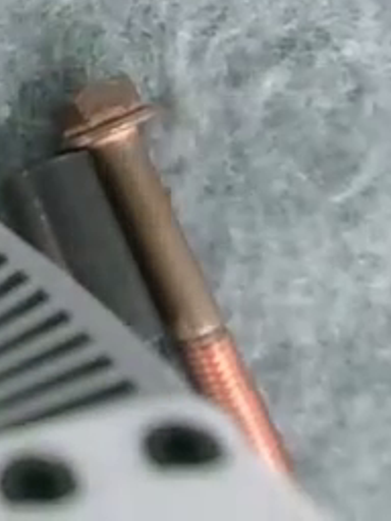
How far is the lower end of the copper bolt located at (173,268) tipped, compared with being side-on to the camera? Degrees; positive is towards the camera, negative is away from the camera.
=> -11
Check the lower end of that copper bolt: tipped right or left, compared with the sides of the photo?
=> right
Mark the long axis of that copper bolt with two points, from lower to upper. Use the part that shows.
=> (271,478) and (87,87)
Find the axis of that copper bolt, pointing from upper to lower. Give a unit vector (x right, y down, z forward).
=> (0.39, 0.90, 0.18)
